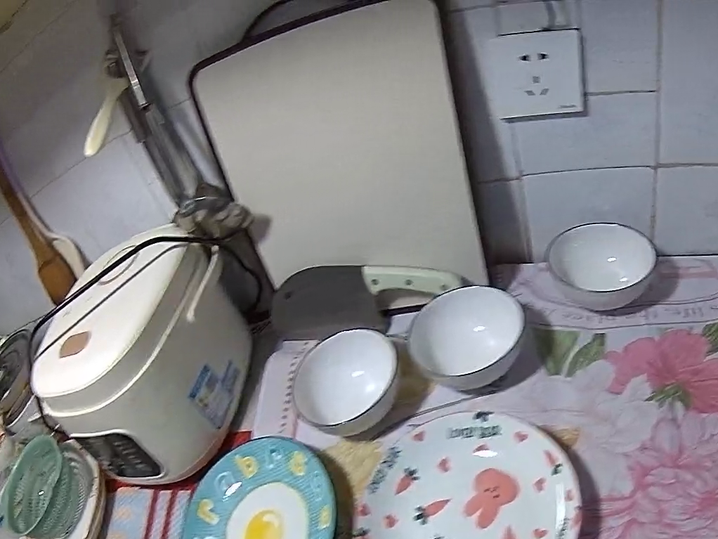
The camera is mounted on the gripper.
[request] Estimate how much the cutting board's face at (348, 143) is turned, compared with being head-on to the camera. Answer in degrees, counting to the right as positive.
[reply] -18
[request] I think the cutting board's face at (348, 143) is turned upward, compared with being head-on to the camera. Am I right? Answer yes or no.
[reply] No
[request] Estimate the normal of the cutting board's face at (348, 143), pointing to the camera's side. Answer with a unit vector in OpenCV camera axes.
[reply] x=-0.24, y=0.55, z=-0.80
